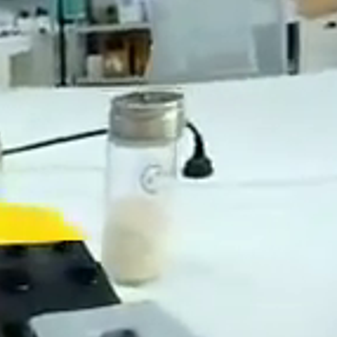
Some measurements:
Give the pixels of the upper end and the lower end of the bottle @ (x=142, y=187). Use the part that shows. (x=149, y=90) and (x=126, y=284)
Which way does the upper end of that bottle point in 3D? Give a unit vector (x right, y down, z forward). (0.05, -0.94, -0.34)
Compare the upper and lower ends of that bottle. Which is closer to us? upper
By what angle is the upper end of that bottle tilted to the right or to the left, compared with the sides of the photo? right by 7°
